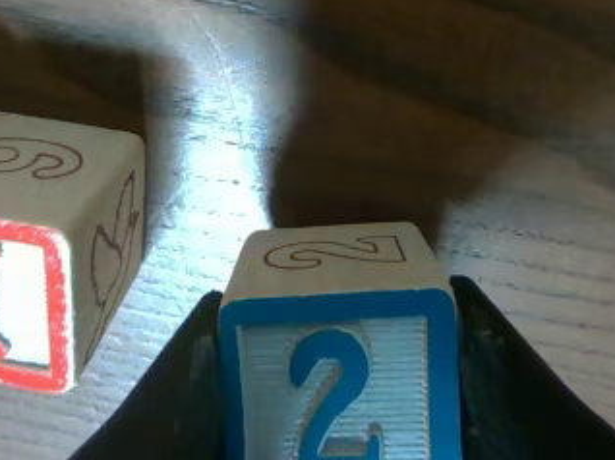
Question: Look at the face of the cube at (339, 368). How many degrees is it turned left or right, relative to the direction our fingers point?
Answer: 2 degrees right.

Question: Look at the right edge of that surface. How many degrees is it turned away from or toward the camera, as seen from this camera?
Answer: 3 degrees away.

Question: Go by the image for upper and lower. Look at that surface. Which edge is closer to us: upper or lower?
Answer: Upper.

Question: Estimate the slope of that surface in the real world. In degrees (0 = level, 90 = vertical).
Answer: 18 degrees.

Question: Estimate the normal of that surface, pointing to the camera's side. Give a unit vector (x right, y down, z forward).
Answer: x=0.00, y=0.28, z=-0.96

